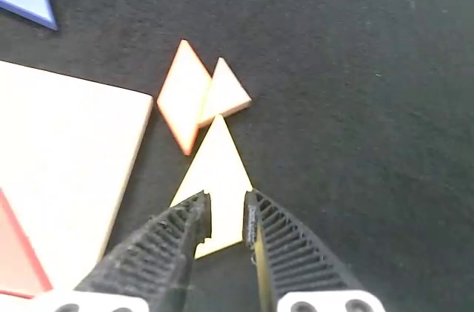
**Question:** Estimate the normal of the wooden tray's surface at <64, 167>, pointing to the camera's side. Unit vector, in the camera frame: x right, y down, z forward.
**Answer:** [0.08, -0.31, -0.95]

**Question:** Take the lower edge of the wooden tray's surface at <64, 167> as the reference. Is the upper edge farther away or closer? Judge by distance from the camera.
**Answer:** farther away

